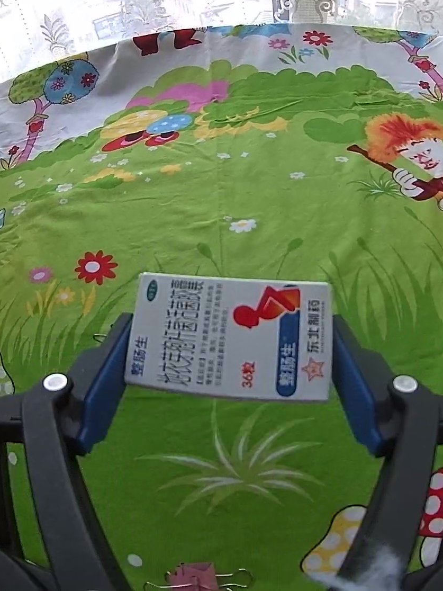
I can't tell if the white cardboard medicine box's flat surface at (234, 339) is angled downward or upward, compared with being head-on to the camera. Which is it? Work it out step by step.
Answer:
Normal (right, down, forward): x=-0.10, y=-0.31, z=-0.95
Result: Upward.
